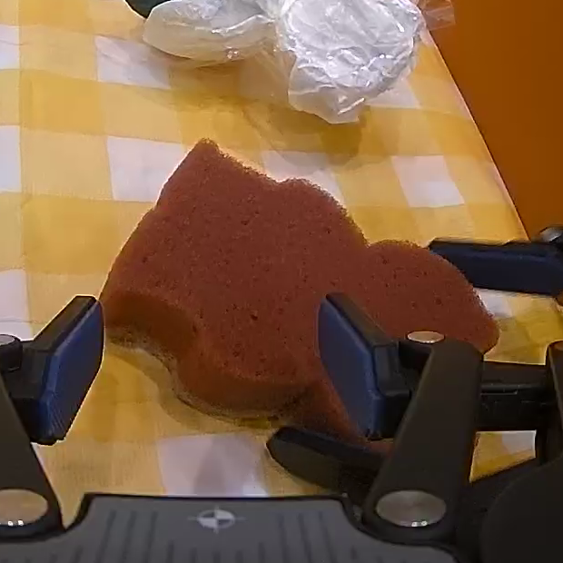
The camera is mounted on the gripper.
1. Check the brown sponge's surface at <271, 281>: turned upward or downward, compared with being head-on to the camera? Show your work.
Normal (right, down, forward): [0.38, -0.42, -0.82]
Result: Upward.
